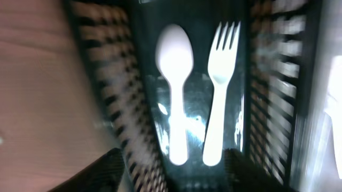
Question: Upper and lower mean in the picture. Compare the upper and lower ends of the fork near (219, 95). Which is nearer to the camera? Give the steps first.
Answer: Ends: lower (211, 166); upper (227, 22)
Axis, upper to lower (right, down, forward): x=0.01, y=0.92, z=0.40
Result: upper

